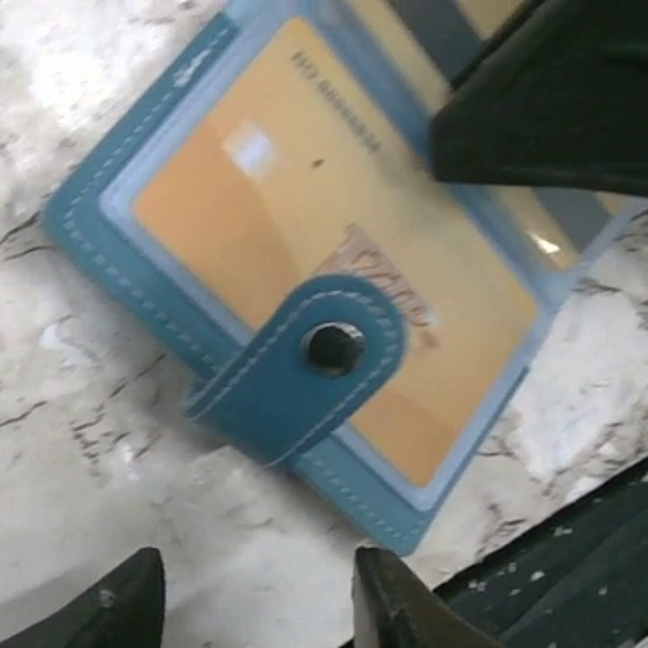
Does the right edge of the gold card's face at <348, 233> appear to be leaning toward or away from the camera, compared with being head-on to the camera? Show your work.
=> Normal (right, down, forward): (0.48, -0.05, -0.88)
Result: Away from the camera
